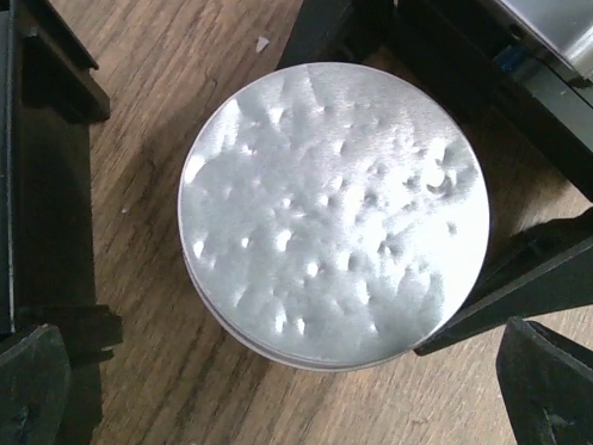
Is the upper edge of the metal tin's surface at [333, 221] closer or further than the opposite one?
further
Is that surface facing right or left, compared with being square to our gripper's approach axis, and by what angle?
right by 4 deg
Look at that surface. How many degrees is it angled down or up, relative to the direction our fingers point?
up by 43 deg
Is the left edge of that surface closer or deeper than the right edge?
closer
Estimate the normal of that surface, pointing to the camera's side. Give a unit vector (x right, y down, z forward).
[0.08, -0.23, -0.97]
